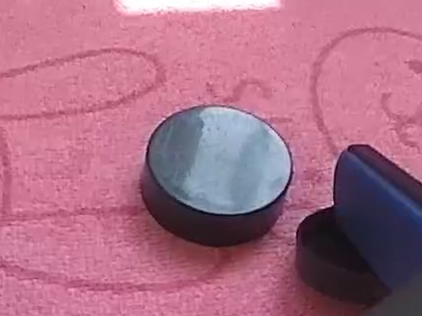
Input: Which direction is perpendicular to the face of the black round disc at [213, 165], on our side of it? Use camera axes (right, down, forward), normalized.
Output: x=0.13, y=-0.67, z=-0.74
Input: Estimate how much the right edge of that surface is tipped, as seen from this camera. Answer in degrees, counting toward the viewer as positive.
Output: -10
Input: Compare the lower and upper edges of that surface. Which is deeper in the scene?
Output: the upper edge
